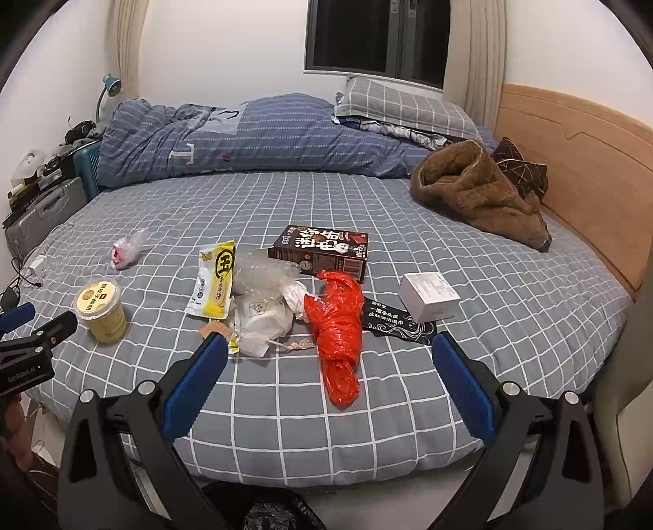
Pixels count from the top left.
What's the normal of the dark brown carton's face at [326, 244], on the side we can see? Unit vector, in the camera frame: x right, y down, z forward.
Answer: [0.05, -0.83, -0.56]
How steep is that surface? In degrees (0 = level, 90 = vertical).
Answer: 2 deg.
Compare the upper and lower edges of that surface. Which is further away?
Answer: The upper edge.
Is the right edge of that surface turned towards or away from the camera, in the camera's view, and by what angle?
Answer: 6 deg away from the camera.
